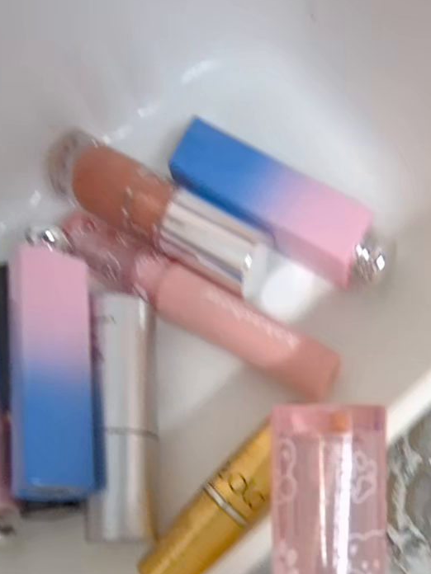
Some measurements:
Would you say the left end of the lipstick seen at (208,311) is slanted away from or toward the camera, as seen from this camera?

away from the camera

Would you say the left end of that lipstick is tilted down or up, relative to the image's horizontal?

up

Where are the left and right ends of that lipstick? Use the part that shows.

(61,225) and (332,385)

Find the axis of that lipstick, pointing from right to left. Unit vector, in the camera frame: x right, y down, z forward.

[-0.85, -0.43, 0.30]

